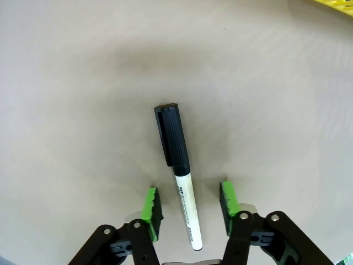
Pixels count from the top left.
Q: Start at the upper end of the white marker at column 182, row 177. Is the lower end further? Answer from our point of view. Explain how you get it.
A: Ends: lower column 200, row 250; upper column 164, row 104
Axis, upper to lower (right, down, forward): (0.21, 0.92, 0.32)
Result: yes
